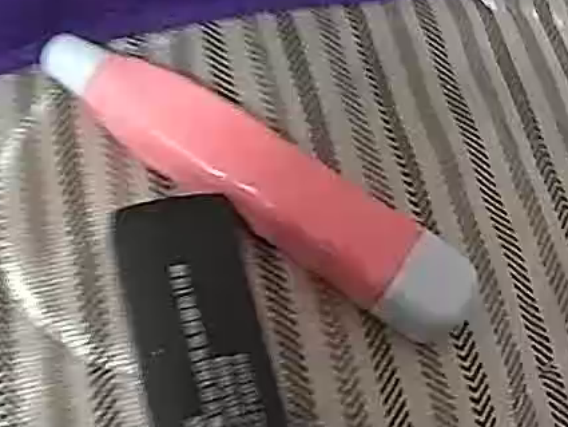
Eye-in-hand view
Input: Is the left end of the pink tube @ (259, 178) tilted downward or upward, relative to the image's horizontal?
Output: Upward
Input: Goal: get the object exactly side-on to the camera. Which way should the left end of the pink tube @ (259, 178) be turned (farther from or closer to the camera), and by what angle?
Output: Turn it 12° closer to the camera
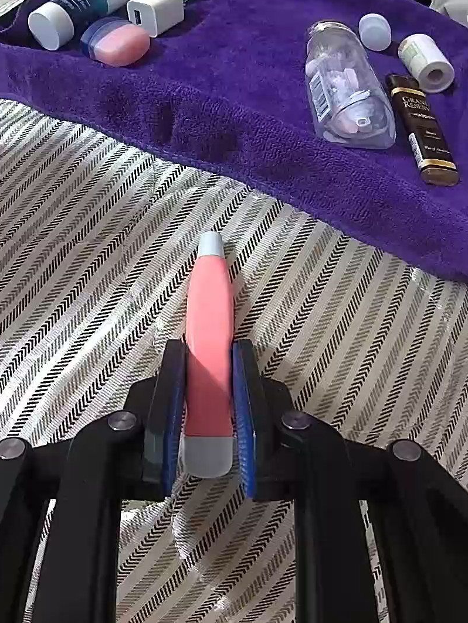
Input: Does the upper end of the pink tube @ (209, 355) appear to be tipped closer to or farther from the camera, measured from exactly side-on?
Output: Farther from the camera
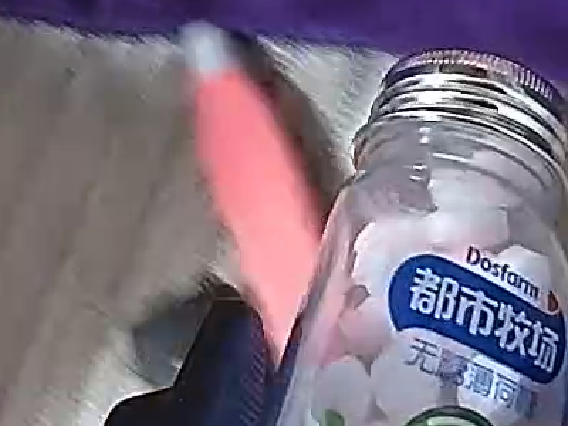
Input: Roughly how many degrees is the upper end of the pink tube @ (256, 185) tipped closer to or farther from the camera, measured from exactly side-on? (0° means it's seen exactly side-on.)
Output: 25° farther from the camera
